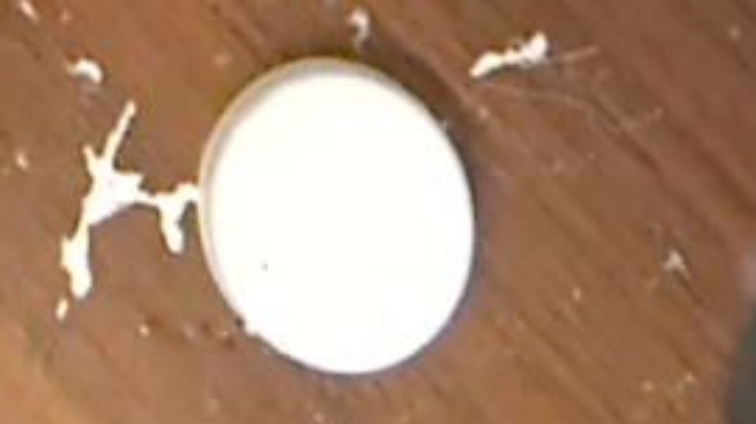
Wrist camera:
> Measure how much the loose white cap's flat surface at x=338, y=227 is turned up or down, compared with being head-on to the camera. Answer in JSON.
{"direction": "down", "degrees": 7}
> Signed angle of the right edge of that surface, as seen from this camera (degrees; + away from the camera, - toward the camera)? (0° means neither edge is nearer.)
14
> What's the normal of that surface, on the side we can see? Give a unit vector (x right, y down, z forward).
x=0.25, y=0.11, z=-0.96
